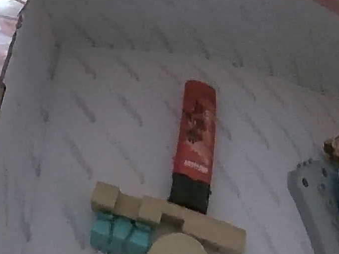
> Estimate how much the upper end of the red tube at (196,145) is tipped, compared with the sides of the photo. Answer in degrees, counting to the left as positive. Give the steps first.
Ends: upper (200,81); lower (186,209)
Result: -6
